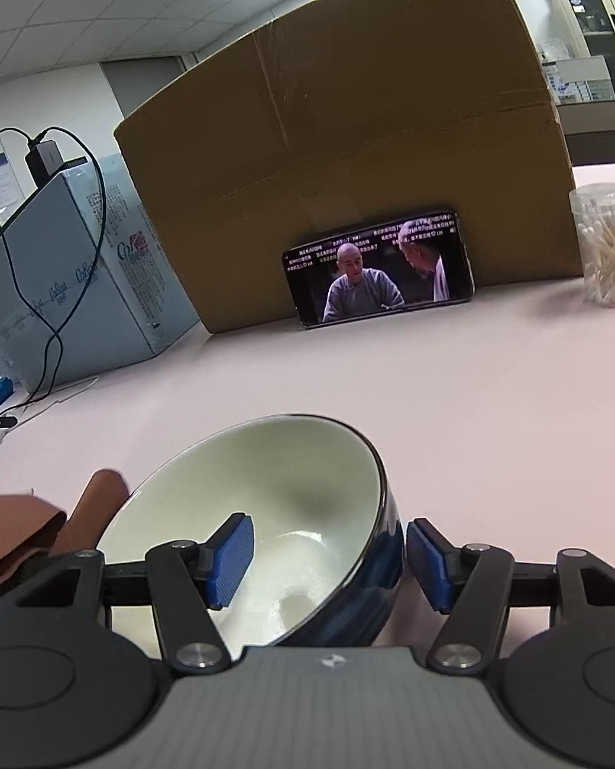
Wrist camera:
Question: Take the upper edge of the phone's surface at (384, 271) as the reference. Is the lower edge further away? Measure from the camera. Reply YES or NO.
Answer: YES

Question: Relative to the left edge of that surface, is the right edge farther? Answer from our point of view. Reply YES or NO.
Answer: NO

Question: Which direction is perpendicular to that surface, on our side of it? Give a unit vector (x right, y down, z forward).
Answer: x=-0.44, y=0.38, z=-0.81

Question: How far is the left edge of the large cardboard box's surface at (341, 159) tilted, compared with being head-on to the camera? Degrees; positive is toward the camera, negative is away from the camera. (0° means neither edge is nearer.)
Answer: -22

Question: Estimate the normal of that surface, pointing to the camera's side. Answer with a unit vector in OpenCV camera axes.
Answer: x=-0.42, y=0.56, z=-0.71

